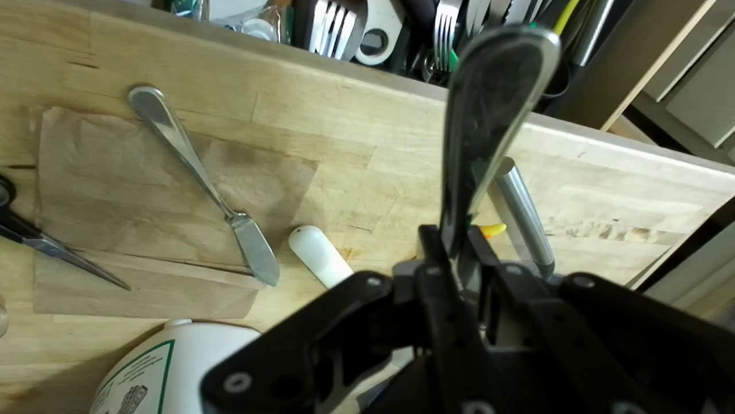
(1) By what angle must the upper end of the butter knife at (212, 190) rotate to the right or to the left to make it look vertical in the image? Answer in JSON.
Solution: {"turn": "right", "degrees": 36}
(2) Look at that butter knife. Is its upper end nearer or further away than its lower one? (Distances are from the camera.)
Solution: nearer
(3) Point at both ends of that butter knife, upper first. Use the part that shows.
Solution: (136, 86) and (279, 281)
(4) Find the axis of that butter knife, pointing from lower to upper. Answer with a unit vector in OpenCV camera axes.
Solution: x=-0.24, y=-0.66, z=-0.71
